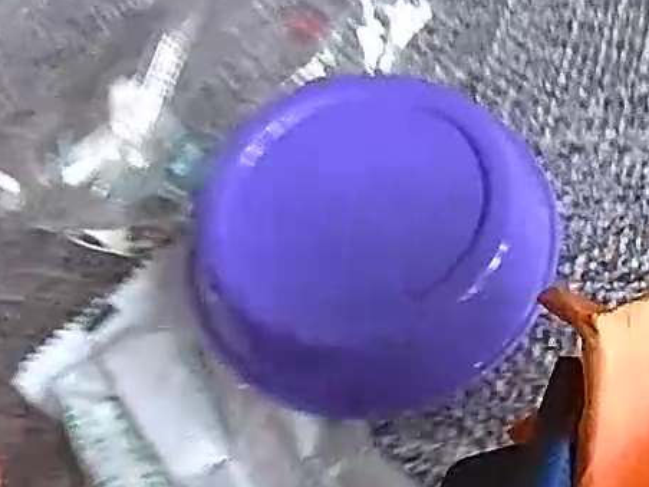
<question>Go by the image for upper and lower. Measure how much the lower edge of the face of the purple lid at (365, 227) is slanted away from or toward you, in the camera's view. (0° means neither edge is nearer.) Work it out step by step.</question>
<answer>Normal (right, down, forward): [-0.18, -0.50, -0.85]
Result: Toward by 31°</answer>
